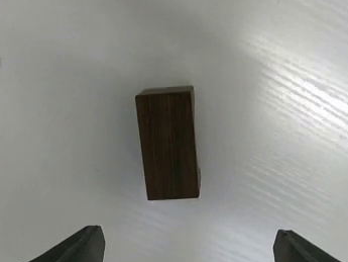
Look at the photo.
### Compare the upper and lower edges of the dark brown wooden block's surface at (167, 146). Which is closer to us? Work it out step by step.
Normal (right, down, forward): [-0.09, 0.19, -0.98]
Result: Upper

